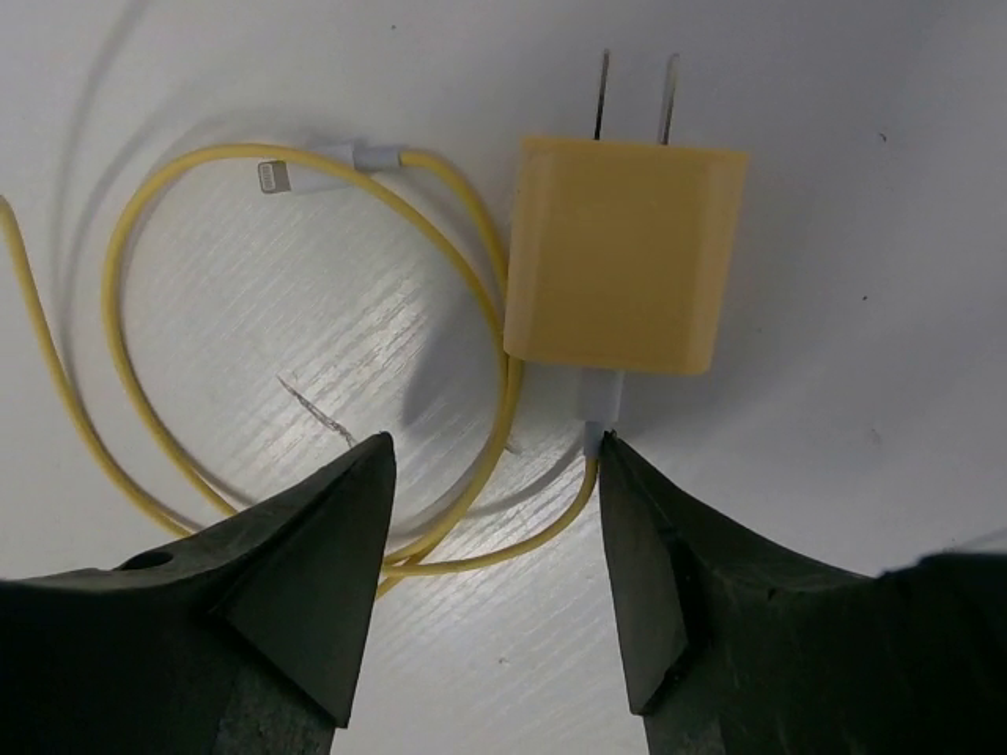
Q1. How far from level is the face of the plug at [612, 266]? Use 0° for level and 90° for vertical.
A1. 7 degrees

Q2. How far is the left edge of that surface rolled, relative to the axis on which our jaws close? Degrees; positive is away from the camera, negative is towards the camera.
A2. 10

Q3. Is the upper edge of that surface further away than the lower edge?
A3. nope

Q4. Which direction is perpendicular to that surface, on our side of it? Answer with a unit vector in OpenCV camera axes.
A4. x=-0.21, y=0.34, z=-0.92

